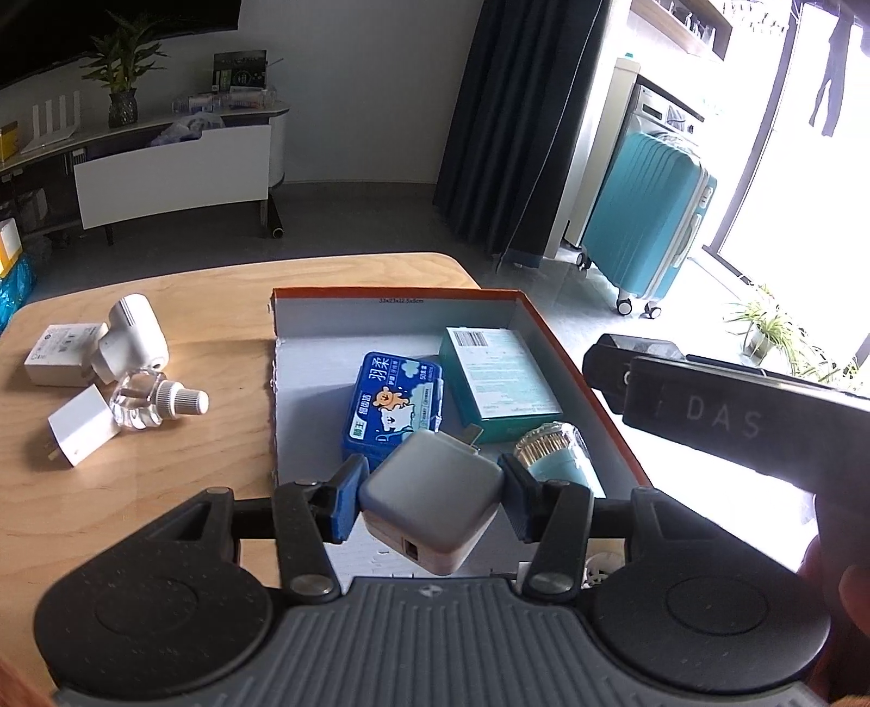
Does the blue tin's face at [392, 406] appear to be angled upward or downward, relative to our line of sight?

up

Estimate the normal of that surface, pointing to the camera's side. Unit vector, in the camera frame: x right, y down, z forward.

(0.18, -0.74, -0.65)

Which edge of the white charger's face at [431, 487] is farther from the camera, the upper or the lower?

upper

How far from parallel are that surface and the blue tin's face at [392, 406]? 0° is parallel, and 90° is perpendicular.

12 degrees

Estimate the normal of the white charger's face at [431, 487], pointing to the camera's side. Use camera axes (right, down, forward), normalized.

(-0.01, -0.80, -0.60)

